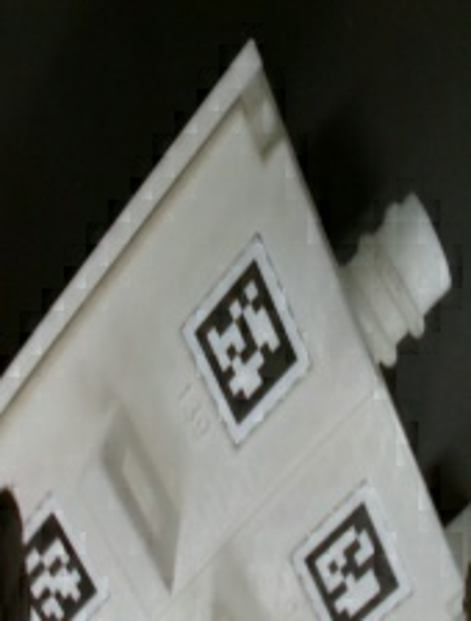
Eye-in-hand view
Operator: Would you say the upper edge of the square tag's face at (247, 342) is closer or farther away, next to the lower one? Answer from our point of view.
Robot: Closer
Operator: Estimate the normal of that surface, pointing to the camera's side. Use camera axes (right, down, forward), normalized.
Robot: x=-0.04, y=0.35, z=-0.94
